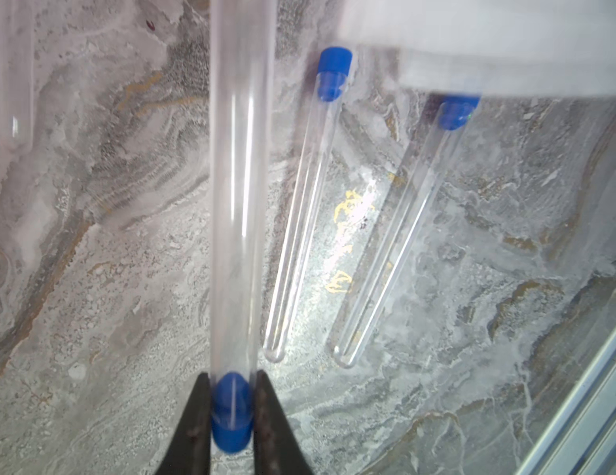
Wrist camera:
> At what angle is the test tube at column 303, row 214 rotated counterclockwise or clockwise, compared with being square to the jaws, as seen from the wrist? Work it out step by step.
Ends: upper column 337, row 47; lower column 273, row 362
Axis, lower to upper (right, down, forward): x=0.21, y=-0.97, z=-0.13
Fingers: x=-0.24, y=-0.46, z=0.85
Result: 10° clockwise
